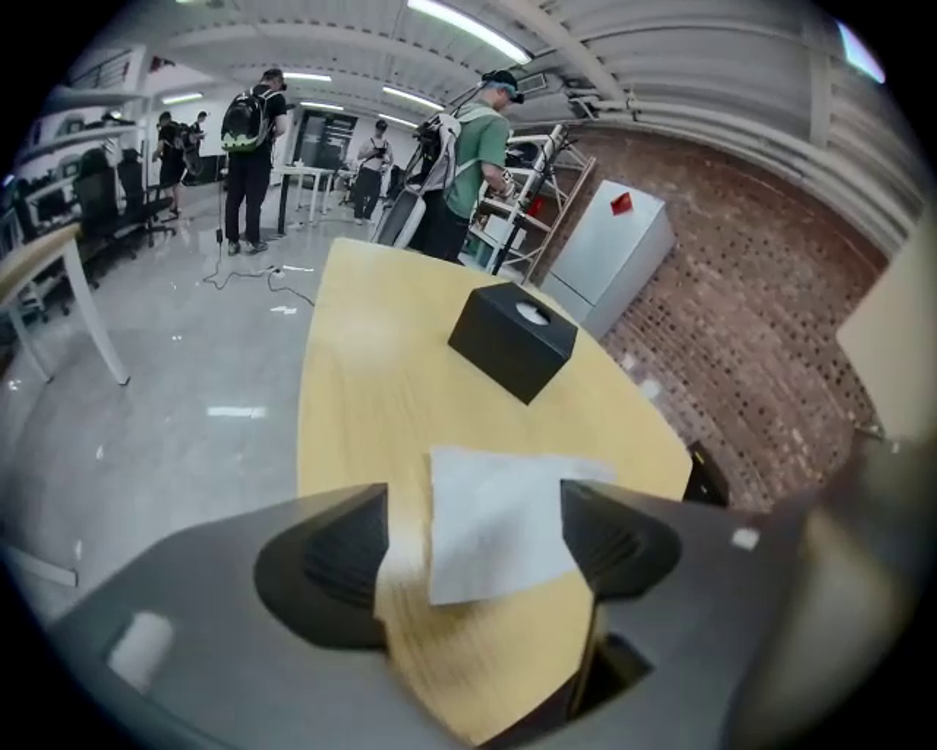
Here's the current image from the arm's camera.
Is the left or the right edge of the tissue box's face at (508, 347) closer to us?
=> the right edge
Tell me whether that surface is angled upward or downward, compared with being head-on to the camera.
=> downward
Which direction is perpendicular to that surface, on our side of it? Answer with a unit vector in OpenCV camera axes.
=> [-0.49, 0.41, -0.77]
